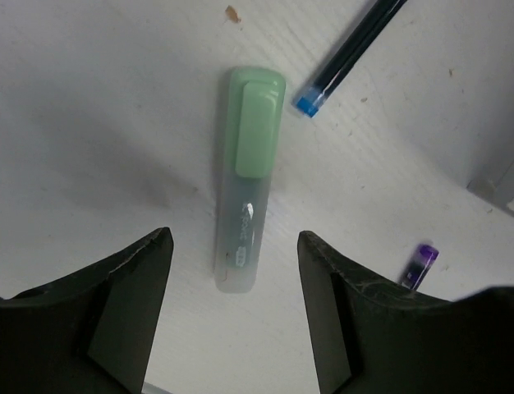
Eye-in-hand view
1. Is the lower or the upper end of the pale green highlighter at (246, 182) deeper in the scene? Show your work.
Ends: upper (260, 68); lower (231, 292)
Axis, lower to upper (right, down, forward): [0.13, -0.87, -0.47]
Result: the lower end
